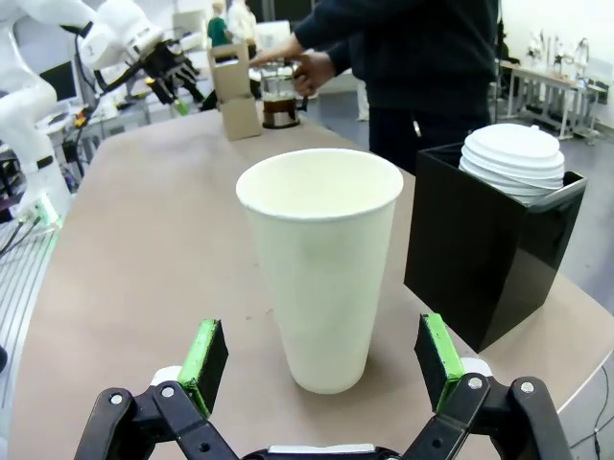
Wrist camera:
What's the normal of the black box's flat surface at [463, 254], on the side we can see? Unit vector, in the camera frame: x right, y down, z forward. (-0.90, 0.29, -0.33)
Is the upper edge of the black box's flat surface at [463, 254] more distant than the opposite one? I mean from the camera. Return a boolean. False
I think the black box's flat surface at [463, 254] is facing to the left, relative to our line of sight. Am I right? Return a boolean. True
